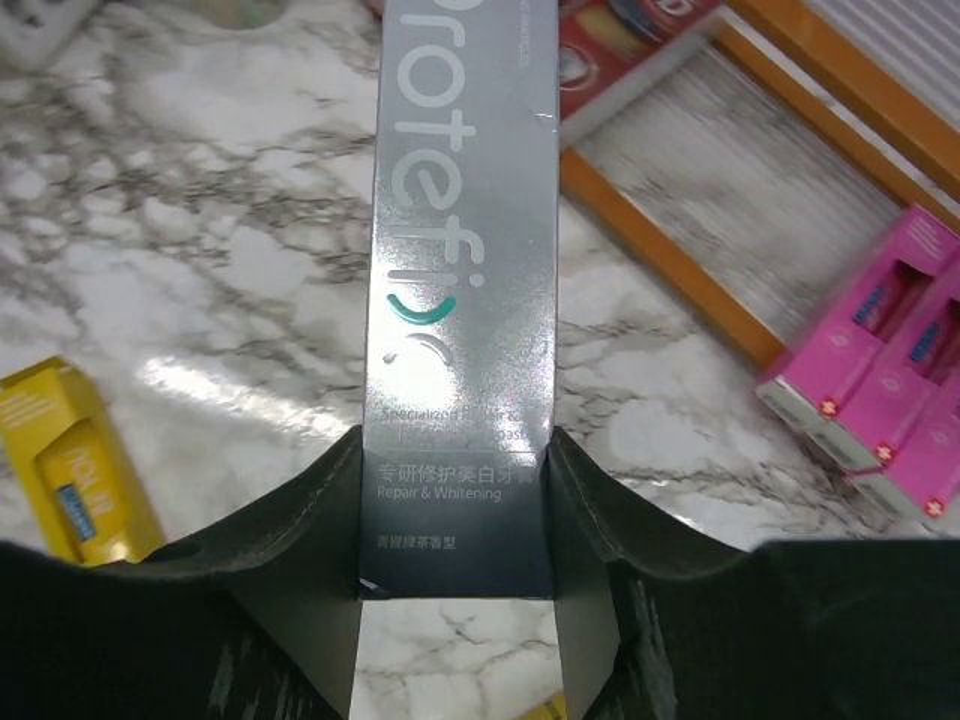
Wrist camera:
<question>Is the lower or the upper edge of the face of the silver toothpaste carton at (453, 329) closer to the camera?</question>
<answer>Lower</answer>
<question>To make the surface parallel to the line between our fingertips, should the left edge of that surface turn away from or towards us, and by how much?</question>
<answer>Turn it 6 degrees away from us</answer>
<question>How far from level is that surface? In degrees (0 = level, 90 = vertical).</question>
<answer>5 degrees</answer>
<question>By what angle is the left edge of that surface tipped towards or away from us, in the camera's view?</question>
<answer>3 degrees towards</answer>
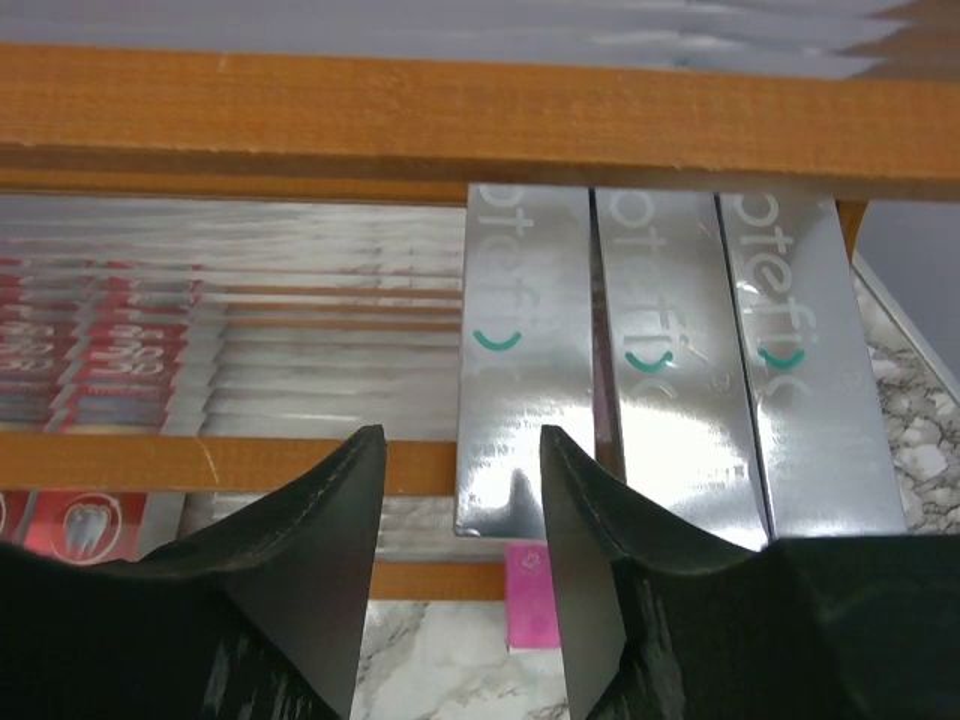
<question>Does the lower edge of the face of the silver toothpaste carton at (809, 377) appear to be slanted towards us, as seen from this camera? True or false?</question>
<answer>True</answer>
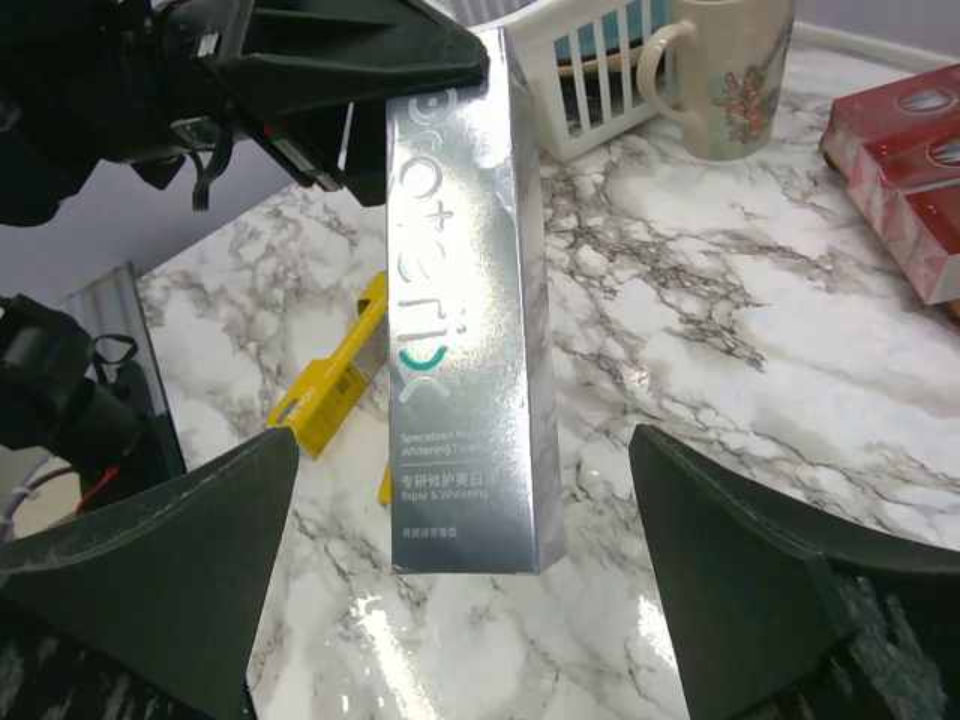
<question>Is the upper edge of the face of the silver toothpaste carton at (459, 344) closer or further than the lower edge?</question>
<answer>Further</answer>
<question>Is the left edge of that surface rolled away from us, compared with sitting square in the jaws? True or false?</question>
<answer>True</answer>
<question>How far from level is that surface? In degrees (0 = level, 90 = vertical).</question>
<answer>26 degrees</answer>
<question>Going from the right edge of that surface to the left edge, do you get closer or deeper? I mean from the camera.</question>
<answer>Deeper</answer>
